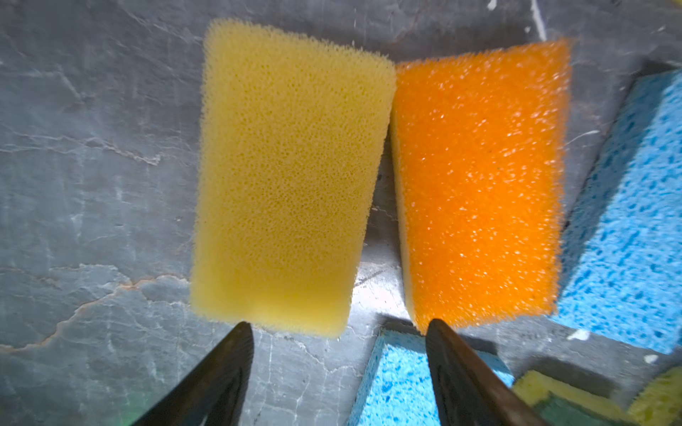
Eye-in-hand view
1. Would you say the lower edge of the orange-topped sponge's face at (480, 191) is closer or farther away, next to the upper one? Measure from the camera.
farther away
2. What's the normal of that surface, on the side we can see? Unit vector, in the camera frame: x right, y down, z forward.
(0.01, 0.24, -0.97)
